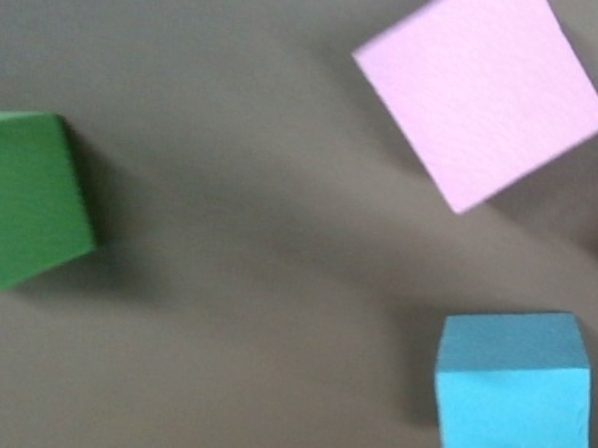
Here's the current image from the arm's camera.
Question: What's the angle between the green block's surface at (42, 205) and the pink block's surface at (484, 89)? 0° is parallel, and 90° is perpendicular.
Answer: 88°

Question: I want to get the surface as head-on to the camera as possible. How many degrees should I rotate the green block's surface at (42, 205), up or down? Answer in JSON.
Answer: {"turn": "down", "degrees": 6}

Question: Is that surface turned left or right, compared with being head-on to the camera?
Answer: right

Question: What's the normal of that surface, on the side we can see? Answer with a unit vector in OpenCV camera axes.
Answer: [0.94, -0.05, -0.34]

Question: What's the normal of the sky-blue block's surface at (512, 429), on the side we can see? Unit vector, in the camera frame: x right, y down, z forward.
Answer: [-0.31, 0.22, -0.92]

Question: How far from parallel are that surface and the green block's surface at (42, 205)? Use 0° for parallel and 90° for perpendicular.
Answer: 89°

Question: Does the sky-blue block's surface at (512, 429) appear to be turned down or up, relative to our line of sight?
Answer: down

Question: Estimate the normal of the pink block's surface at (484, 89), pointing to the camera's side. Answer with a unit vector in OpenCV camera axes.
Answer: [-0.29, 0.23, -0.93]

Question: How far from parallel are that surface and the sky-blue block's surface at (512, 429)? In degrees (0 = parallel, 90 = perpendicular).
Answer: 2°

